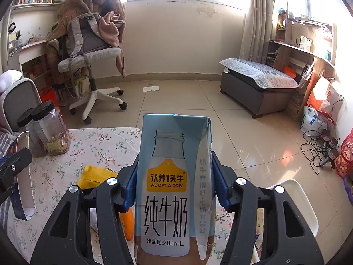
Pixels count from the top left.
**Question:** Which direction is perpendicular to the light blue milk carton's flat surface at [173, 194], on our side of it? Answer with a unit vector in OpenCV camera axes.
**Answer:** [0.07, -0.40, -0.92]

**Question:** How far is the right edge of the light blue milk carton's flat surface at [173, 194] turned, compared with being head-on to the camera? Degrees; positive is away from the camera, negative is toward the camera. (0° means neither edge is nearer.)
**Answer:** 3

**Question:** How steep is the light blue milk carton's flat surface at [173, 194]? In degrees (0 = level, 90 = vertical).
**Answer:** 27 deg

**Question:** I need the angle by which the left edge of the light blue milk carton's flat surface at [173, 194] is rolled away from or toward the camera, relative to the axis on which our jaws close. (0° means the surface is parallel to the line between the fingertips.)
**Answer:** 4 deg toward the camera

